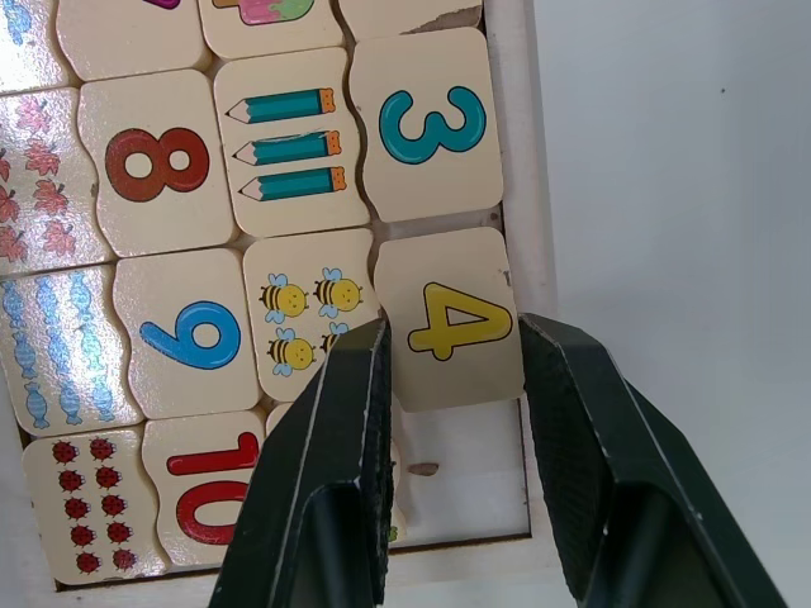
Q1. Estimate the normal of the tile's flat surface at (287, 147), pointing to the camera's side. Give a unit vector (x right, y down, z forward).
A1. [0.01, 0.17, -0.98]

